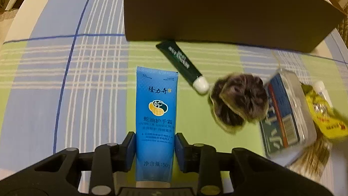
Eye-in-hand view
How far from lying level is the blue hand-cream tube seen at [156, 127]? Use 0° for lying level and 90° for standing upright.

26 degrees

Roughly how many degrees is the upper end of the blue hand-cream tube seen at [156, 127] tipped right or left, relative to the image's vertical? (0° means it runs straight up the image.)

2 degrees right

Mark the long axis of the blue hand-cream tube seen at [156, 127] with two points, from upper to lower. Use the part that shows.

[158, 67] and [153, 186]

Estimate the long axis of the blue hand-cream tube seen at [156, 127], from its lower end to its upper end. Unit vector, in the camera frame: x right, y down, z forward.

x=0.04, y=-1.00, z=-0.04

